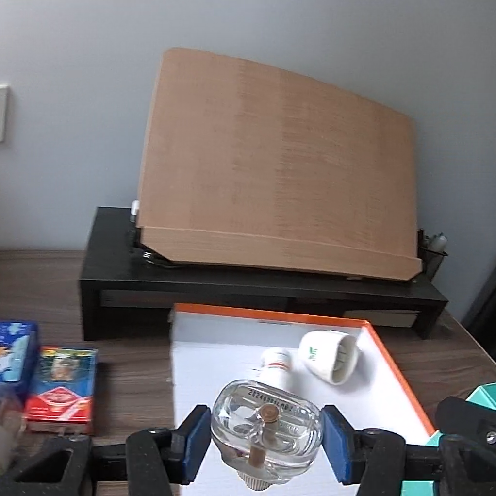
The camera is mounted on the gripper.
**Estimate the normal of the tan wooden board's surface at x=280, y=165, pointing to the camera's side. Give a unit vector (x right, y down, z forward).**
x=0.34, y=-0.11, z=-0.93

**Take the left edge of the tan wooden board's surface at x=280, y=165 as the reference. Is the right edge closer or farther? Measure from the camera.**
farther

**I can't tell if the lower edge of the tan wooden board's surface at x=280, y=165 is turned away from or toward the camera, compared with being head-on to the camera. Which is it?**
toward the camera

